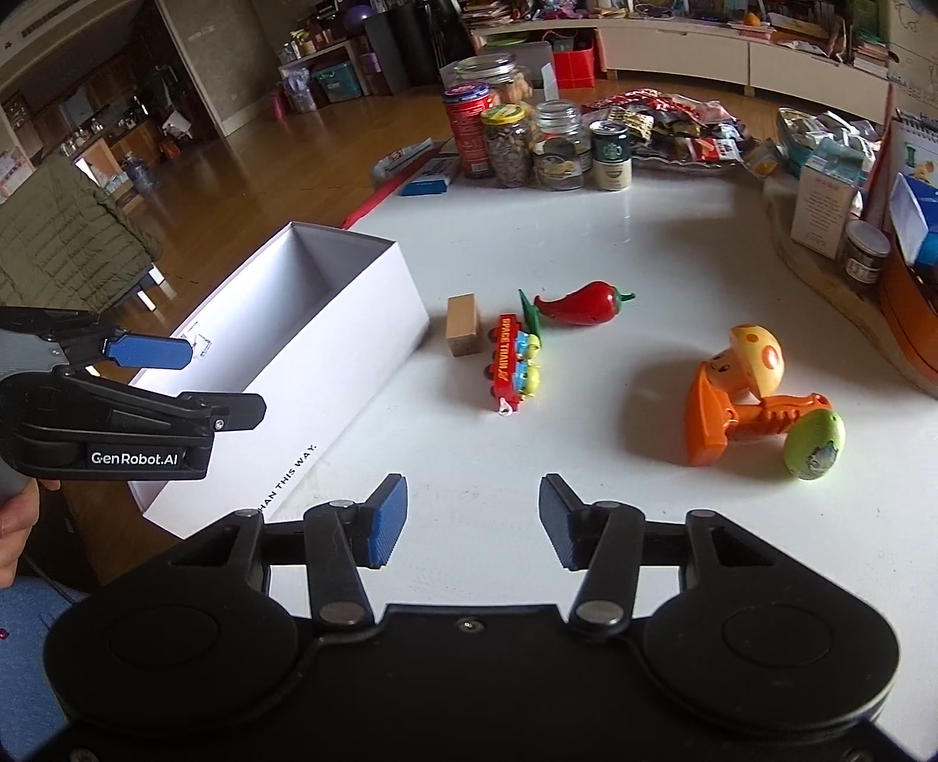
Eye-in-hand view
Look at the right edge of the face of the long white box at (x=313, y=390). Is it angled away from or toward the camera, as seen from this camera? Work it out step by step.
Normal (right, down, forward): [0.77, 0.35, -0.53]
Result: away from the camera
